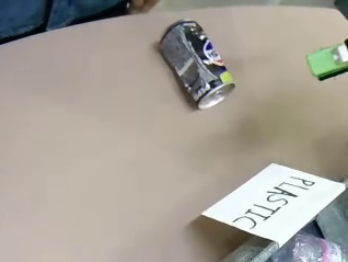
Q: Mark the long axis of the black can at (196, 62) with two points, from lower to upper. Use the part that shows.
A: (221, 100) and (171, 25)
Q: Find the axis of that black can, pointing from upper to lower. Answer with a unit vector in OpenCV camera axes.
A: [0.52, 0.79, -0.32]
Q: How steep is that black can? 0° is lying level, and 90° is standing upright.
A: 2°
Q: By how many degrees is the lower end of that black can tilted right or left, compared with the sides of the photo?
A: right by 34°
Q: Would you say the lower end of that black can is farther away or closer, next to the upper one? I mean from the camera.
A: closer
